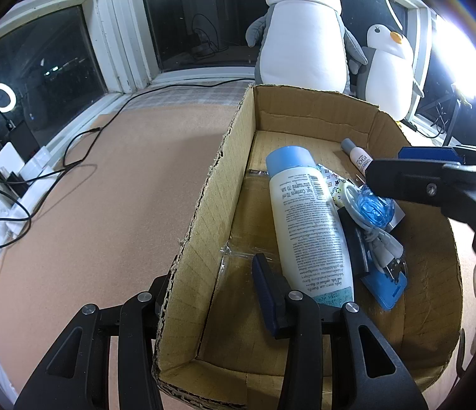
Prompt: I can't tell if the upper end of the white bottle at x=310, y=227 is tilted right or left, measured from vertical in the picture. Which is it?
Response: Left

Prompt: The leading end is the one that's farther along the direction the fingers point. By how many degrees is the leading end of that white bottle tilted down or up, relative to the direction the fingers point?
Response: Up by 42 degrees

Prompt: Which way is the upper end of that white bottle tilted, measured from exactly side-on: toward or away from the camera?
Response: Away from the camera

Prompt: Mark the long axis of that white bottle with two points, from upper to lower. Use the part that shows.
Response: x=283, y=146 and x=326, y=310

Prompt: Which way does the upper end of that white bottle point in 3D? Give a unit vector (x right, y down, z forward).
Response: [-0.08, -0.83, 0.56]

